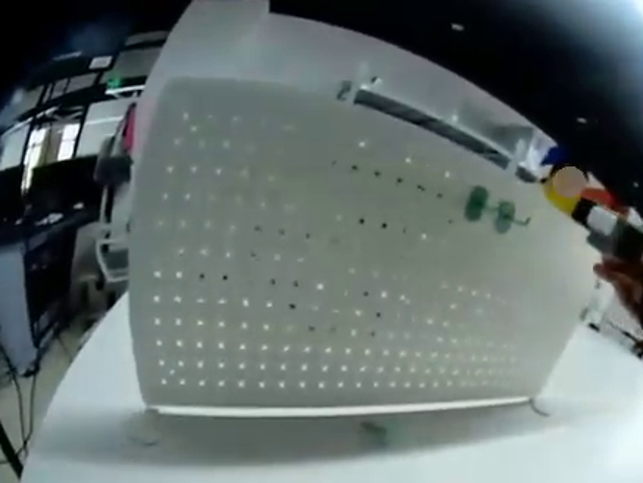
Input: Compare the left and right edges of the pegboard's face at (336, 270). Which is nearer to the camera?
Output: left
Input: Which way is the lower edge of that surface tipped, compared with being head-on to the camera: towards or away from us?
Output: away
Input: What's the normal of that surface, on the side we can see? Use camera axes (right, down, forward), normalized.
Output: [0.17, 0.22, -0.96]
